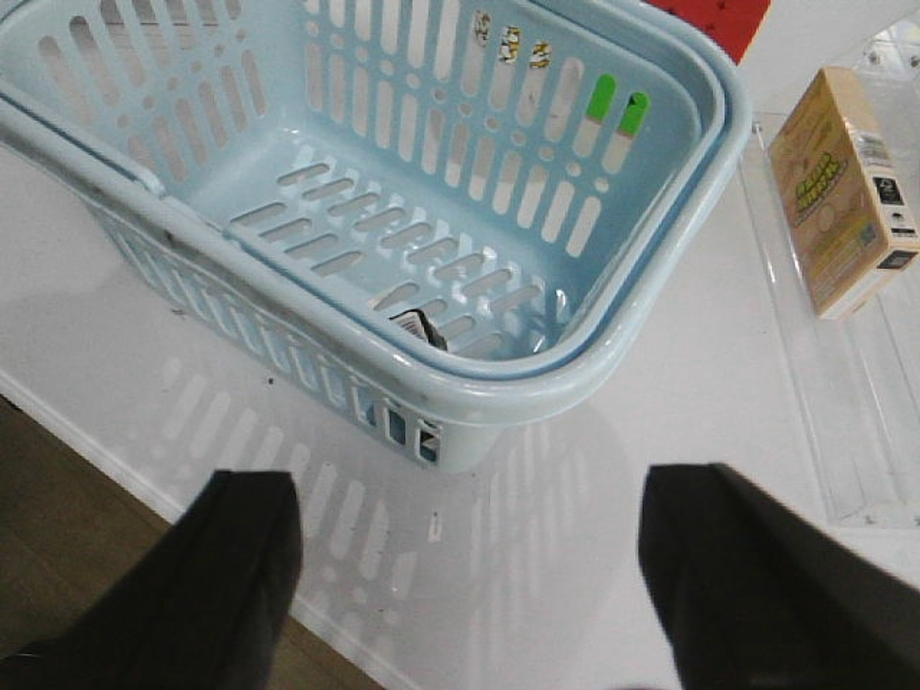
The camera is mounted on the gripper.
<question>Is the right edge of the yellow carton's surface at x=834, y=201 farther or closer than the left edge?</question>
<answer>closer</answer>
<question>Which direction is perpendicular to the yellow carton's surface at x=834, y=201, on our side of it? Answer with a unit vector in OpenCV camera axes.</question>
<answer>(-0.99, -0.04, -0.10)</answer>
